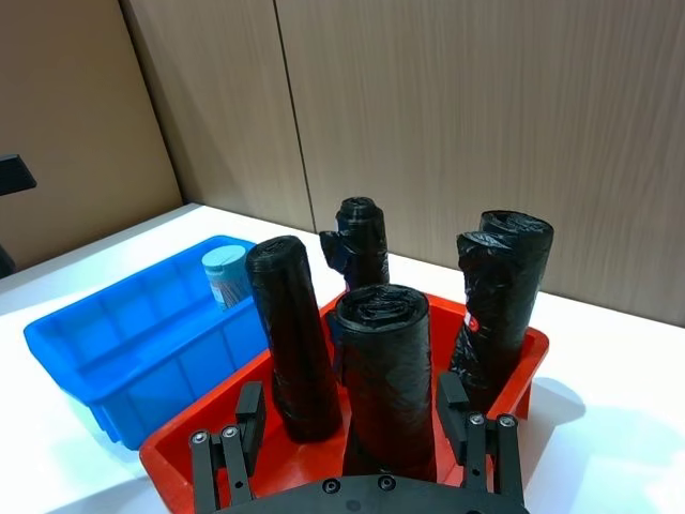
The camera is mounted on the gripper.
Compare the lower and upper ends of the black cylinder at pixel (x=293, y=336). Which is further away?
lower
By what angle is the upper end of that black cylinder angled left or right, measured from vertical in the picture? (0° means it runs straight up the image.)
left by 13 degrees
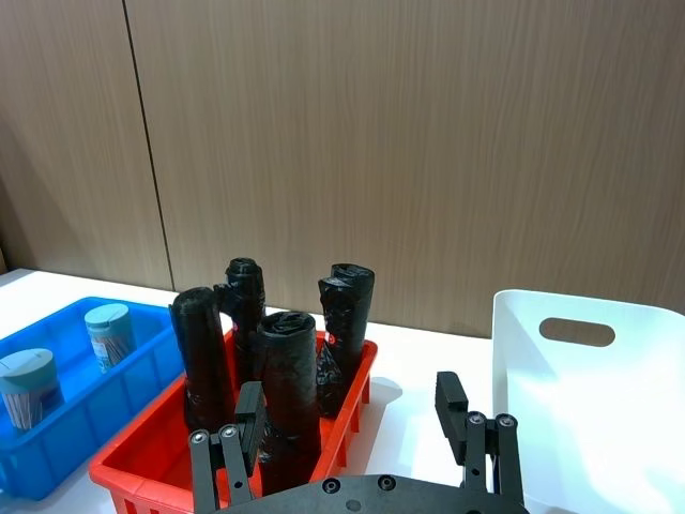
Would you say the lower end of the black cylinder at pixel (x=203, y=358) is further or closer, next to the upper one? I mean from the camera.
further
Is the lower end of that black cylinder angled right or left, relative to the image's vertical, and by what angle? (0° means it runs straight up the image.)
right by 7 degrees
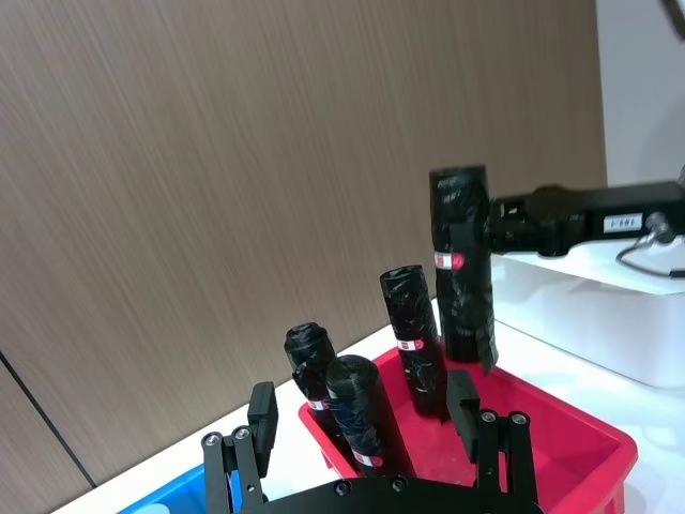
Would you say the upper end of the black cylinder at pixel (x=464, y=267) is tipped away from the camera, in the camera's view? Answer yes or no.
no
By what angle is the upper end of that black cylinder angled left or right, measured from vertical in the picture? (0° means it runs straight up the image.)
left by 3 degrees
